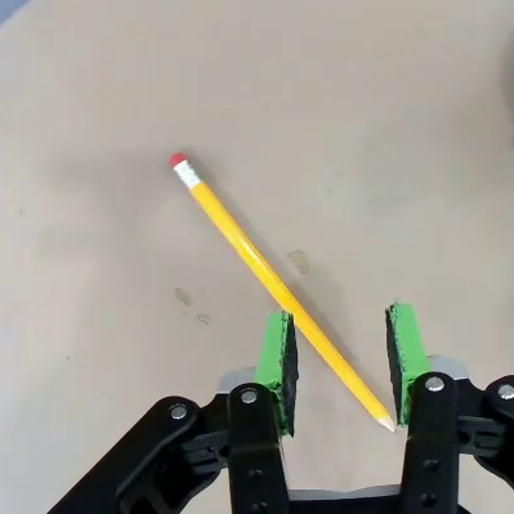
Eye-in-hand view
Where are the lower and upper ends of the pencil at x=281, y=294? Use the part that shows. x=395, y=429 and x=174, y=154
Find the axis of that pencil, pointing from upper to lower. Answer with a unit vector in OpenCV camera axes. [0.61, 0.78, 0.16]
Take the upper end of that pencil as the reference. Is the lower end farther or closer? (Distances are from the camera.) Farther
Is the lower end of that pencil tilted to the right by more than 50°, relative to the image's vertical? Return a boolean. False
